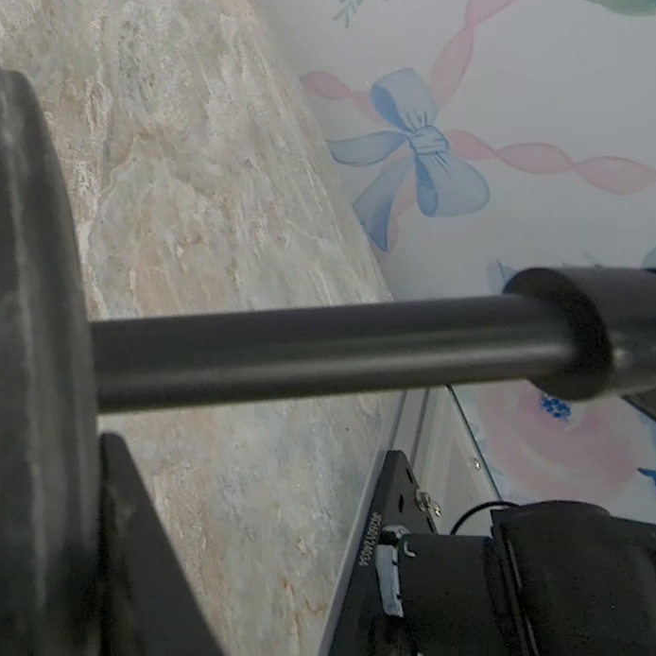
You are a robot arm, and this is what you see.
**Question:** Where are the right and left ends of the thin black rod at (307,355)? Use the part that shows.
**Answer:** (573,330) and (95,374)

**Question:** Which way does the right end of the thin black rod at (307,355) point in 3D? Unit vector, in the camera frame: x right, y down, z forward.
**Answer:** (0.85, -0.13, 0.51)

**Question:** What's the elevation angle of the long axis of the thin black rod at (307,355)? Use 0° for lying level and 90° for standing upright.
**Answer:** 38°

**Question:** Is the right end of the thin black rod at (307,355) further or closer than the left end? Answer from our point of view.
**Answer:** further

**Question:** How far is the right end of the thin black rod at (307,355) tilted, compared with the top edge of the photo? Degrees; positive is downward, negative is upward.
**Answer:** -5

